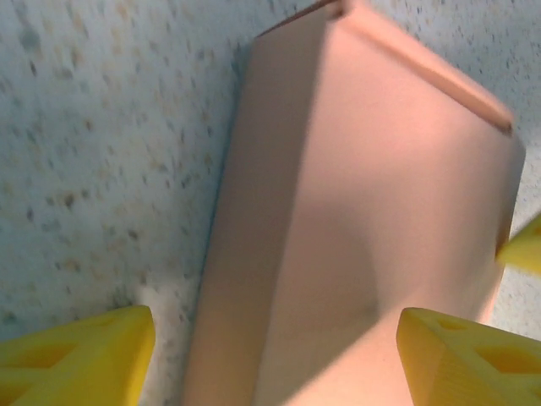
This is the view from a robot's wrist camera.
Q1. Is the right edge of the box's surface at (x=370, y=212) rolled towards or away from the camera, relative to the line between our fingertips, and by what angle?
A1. 35 degrees away.

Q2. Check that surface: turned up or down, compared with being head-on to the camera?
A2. Down.

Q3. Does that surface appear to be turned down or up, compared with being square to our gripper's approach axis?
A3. Up.

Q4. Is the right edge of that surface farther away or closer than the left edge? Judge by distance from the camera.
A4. Farther away.

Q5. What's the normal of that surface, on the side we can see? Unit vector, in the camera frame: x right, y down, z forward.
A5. x=0.55, y=0.15, z=-0.82

